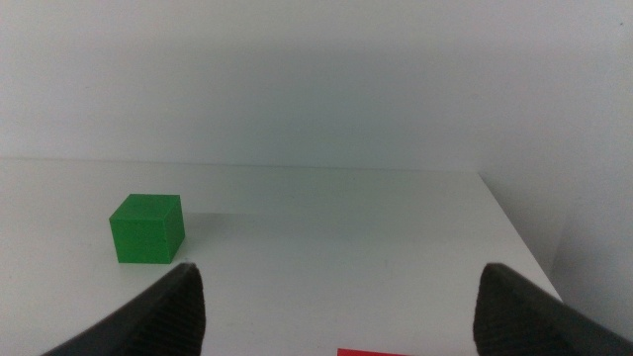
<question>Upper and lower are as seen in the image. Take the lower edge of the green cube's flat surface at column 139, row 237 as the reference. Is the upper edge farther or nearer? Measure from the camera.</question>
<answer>Nearer</answer>
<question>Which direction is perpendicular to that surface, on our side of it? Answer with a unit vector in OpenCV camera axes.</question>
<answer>[-0.01, 0.45, -0.90]</answer>
